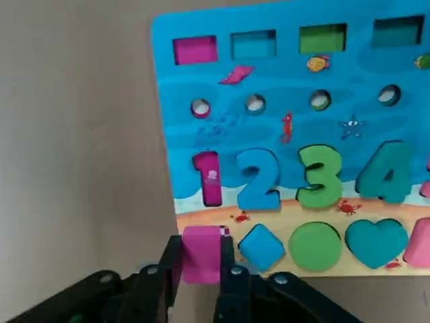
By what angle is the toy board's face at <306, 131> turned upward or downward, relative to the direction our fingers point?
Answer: 10 deg down
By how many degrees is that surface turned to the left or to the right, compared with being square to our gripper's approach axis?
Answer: 4 deg left
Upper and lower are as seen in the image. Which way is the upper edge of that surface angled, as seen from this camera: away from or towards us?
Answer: towards
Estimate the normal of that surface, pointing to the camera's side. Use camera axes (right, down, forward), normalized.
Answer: (-0.09, 0.28, -0.96)
